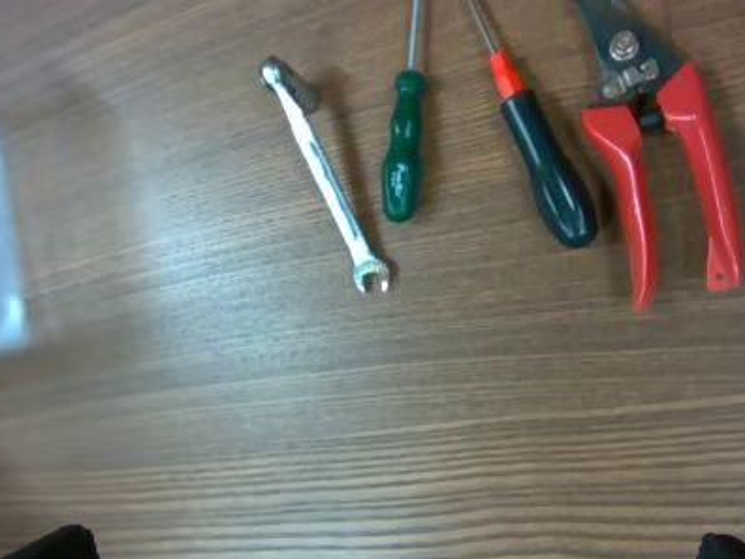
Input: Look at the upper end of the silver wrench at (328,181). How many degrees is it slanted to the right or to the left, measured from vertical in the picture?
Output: 24° left
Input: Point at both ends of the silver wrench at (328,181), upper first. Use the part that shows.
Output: (273,55) and (378,294)
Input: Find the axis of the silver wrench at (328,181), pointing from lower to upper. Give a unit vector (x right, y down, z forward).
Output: x=-0.40, y=-0.92, z=0.04
